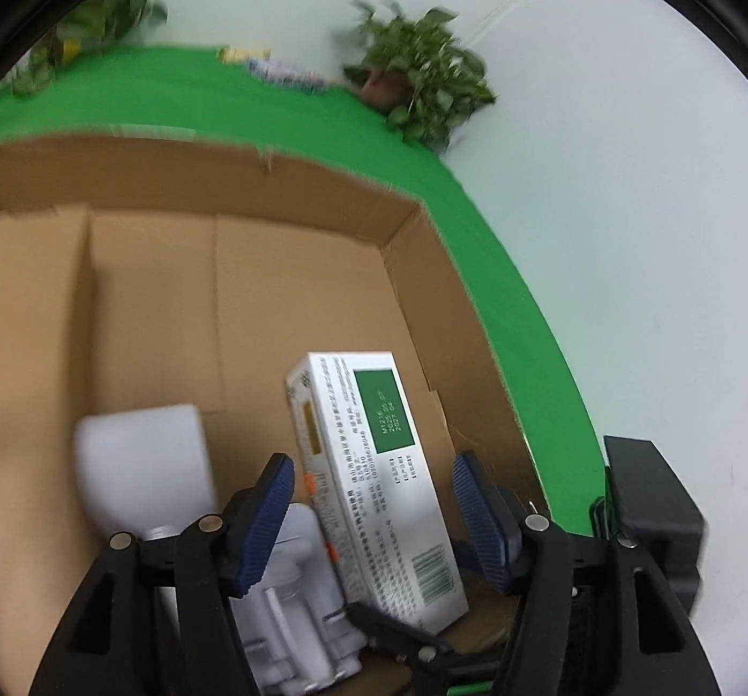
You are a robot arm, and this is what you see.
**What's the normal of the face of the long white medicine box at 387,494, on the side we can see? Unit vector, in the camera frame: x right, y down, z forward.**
[0.55, -0.44, -0.71]

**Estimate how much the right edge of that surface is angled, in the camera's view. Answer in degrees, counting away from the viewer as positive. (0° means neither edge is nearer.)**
36

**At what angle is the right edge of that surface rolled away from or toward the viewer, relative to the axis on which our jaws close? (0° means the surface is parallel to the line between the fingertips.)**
away by 33°

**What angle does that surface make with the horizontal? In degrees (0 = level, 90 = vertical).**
4°

